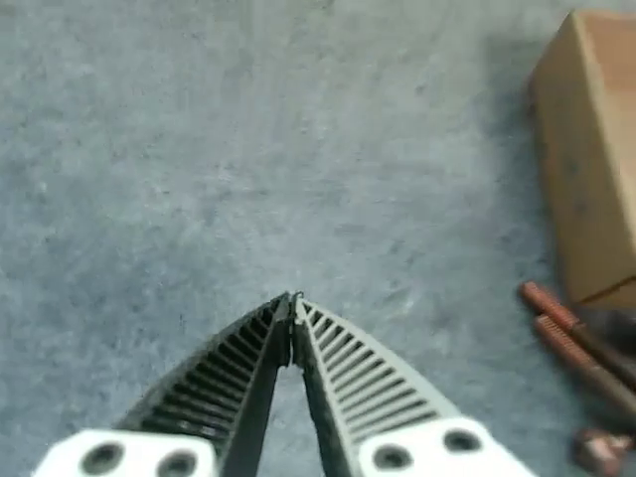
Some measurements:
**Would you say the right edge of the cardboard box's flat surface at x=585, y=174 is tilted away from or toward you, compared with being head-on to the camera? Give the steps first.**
Normal (right, down, forward): (-0.99, -0.10, -0.02)
Result: toward

